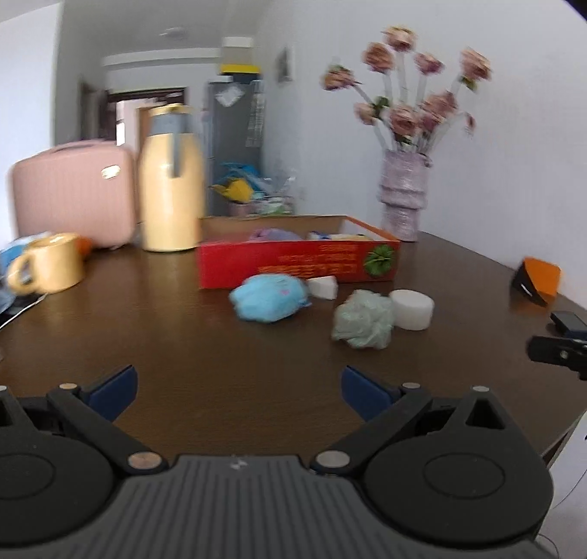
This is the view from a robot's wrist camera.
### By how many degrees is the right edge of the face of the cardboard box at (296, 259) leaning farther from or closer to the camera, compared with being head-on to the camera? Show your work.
Normal (right, down, forward): (0.27, 0.40, -0.88)
Result: 17° farther

